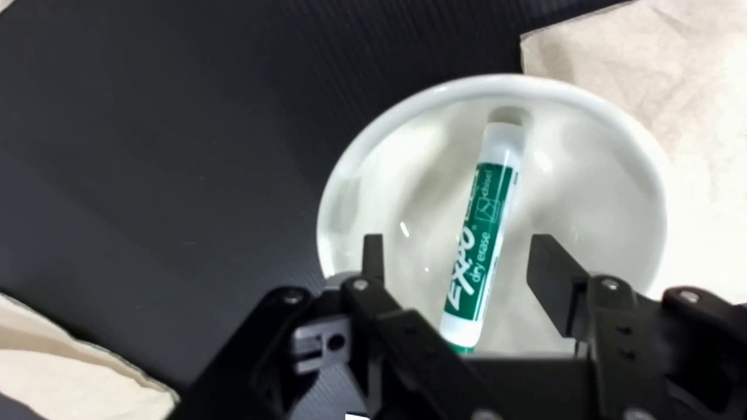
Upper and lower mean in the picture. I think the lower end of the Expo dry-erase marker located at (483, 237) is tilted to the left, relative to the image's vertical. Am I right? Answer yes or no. Yes.
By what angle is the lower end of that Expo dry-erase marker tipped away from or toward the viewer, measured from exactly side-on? Toward by 3°.
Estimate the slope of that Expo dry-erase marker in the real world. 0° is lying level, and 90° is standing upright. 31°.
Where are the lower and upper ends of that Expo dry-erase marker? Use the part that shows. (455, 352) and (511, 122)
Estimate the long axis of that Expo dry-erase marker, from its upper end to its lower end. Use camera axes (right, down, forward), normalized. x=-0.25, y=0.97, z=-0.05
